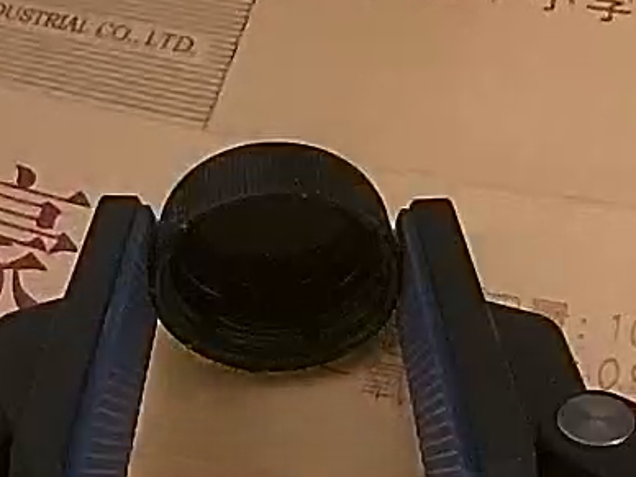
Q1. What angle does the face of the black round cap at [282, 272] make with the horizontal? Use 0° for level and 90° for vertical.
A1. 69 degrees

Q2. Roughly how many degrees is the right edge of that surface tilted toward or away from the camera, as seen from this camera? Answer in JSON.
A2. {"direction": "toward", "degrees": 2}

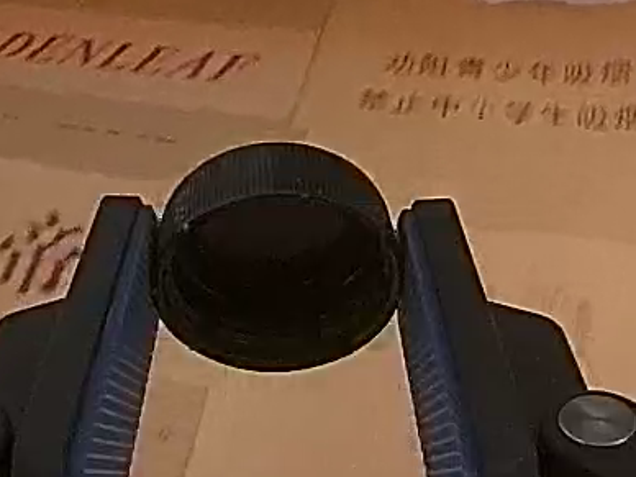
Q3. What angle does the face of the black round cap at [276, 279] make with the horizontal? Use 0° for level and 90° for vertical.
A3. 72 degrees

